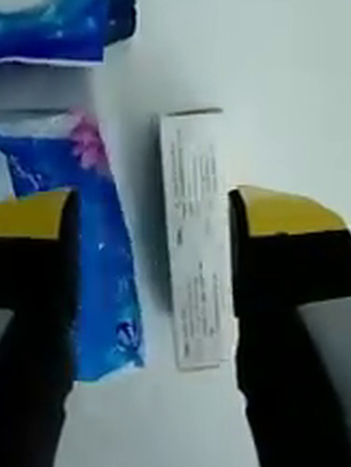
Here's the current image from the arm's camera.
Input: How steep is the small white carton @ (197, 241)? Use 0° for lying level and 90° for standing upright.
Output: 0°.
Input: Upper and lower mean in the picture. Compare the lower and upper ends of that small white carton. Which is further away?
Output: Lower.
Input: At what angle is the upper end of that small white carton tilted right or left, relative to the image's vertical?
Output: Left by 3°.
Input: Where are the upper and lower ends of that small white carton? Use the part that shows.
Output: (189, 111) and (202, 368)
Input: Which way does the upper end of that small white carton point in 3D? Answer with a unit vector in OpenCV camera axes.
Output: [-0.06, -0.97, -0.25]
